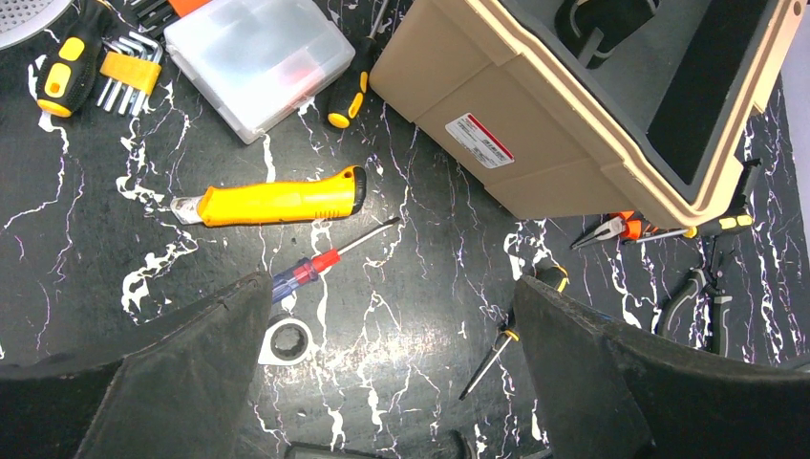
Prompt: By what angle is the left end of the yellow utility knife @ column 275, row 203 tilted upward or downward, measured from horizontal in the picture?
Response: 6° downward.

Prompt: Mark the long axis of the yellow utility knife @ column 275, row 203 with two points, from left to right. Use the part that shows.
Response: column 171, row 214 and column 368, row 194

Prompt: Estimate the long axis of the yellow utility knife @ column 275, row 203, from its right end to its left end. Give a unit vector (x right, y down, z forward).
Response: [-0.94, 0.12, -0.31]

